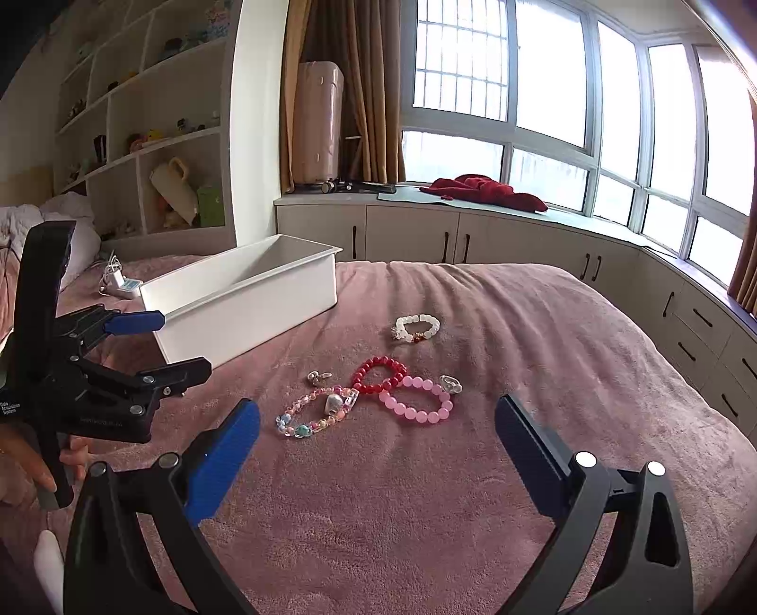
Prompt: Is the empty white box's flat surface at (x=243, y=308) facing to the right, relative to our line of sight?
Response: yes

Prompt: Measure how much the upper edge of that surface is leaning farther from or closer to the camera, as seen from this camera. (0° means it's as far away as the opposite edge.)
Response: closer to the camera by 25 degrees

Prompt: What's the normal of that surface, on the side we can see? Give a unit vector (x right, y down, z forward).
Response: [0.76, 0.38, -0.52]

